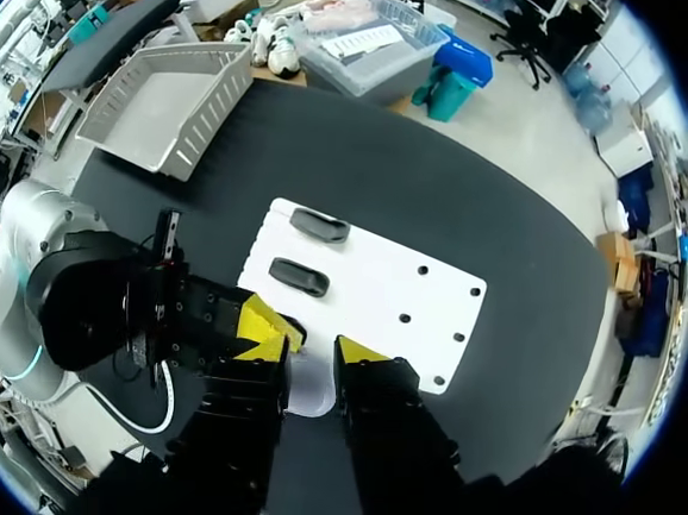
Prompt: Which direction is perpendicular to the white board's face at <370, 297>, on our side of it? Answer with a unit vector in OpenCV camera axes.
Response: x=0.03, y=-0.10, z=-0.99

